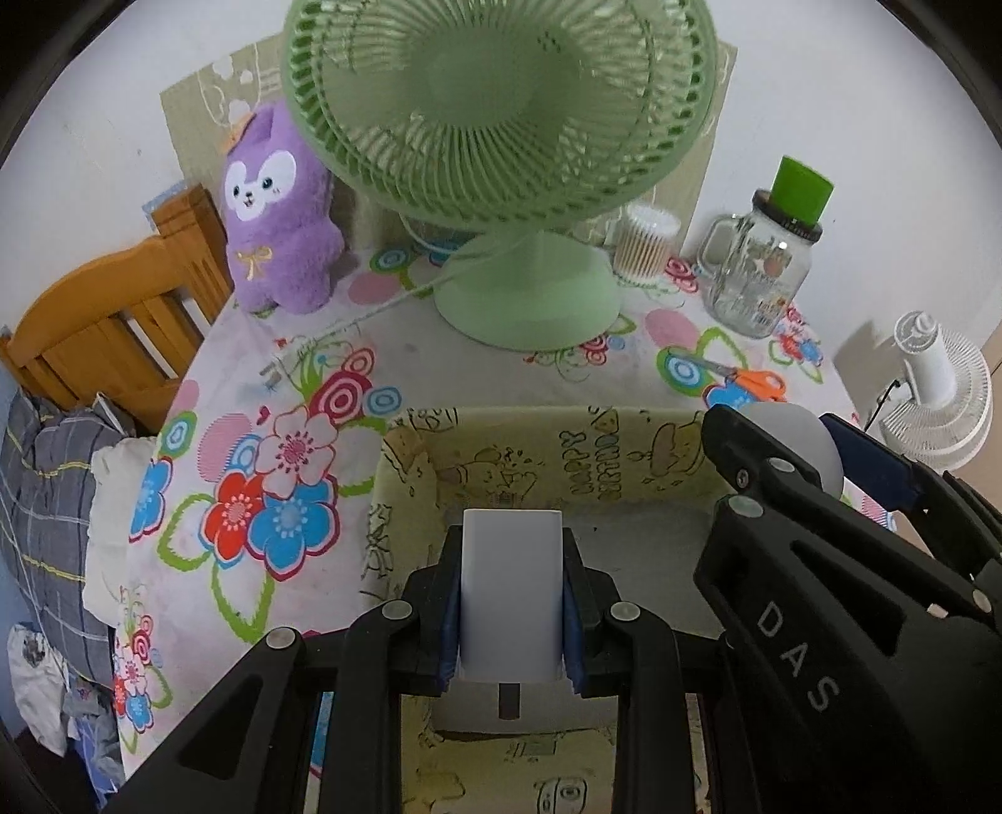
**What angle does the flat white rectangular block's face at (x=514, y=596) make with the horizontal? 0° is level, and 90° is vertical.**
11°

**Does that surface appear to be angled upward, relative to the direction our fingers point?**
Yes

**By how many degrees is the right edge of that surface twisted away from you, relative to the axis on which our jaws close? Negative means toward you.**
0

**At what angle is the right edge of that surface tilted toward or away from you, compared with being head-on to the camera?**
3° away from me

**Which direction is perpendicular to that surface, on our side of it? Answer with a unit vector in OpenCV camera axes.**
(0.01, -0.41, -0.91)

